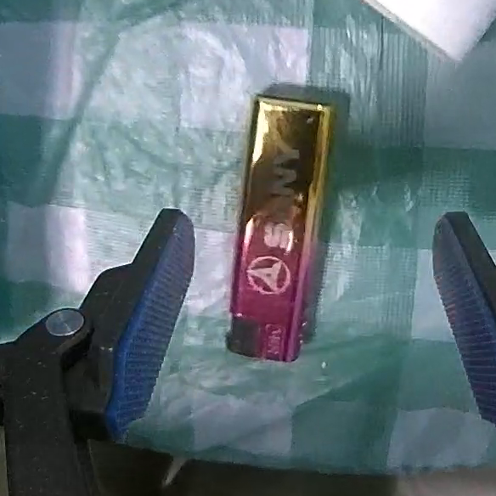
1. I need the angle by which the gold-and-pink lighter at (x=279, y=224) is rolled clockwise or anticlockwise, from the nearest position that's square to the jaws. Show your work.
Ends: upper (x=293, y=86); lower (x=267, y=361)
Axis, lower to upper (right, down, forward): [0.08, -0.92, -0.38]
Fingers: [0.11, -0.53, 0.84]
Result: 6 deg clockwise
